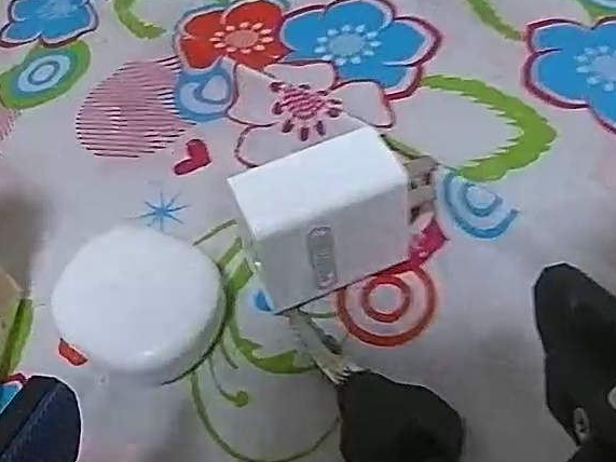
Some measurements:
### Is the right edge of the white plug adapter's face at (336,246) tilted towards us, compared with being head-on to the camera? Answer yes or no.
no

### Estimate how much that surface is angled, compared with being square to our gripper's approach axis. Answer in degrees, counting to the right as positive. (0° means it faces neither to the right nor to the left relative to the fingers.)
27

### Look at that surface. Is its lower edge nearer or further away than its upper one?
further away

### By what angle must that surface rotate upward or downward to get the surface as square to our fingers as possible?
turn it 30 degrees up

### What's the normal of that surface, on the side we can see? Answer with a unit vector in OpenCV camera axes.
[0.38, 0.68, -0.63]

